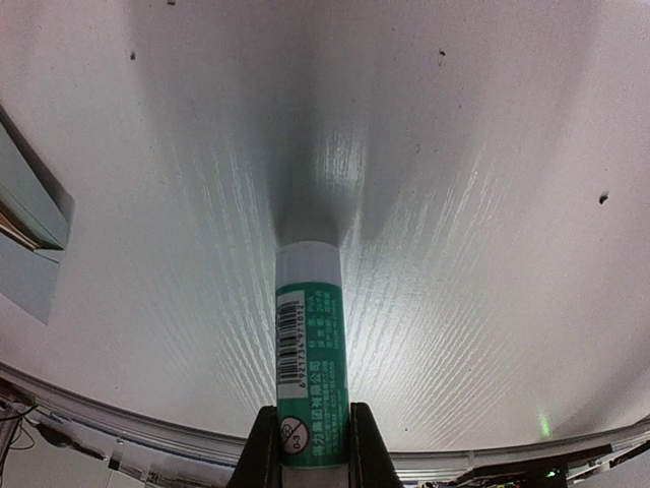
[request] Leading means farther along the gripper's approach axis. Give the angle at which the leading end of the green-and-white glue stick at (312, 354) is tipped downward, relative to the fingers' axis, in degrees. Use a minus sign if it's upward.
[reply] -41
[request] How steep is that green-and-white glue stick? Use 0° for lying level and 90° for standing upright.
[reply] 65°
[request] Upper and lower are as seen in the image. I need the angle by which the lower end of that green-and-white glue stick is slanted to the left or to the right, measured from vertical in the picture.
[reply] 1° right
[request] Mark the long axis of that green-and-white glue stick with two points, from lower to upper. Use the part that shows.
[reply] (315, 467) and (310, 242)
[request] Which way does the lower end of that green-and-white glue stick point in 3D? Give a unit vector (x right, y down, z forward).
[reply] [0.03, 0.92, -0.39]
